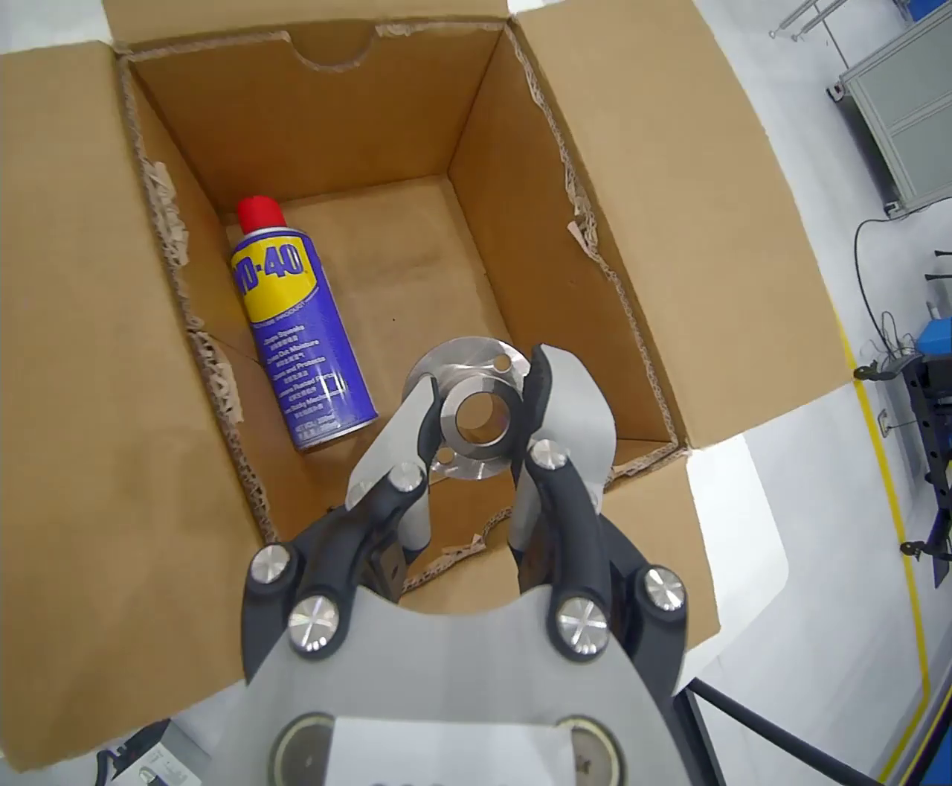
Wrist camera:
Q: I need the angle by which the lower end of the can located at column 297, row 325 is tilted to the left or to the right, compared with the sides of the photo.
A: 19 degrees right.
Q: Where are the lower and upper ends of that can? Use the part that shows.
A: column 336, row 438 and column 255, row 196
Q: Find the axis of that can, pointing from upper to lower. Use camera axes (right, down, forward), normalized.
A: [0.34, 0.94, 0.02]
